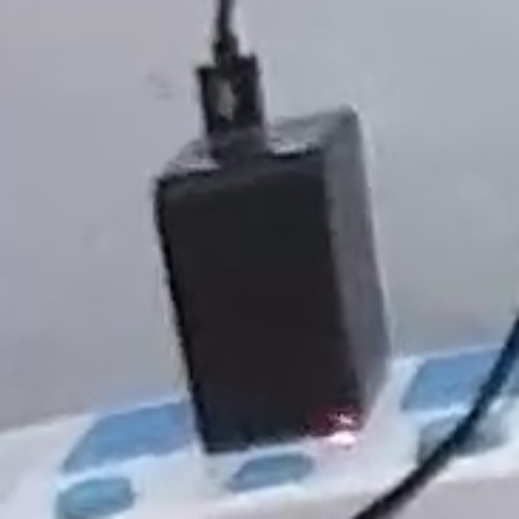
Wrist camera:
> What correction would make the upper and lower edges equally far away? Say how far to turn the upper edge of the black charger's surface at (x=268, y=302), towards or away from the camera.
Turn it 20° away from the camera
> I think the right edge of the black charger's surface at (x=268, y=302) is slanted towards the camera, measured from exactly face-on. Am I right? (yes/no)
Yes
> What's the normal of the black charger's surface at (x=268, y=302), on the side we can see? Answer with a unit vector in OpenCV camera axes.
[-0.18, 0.32, -0.93]
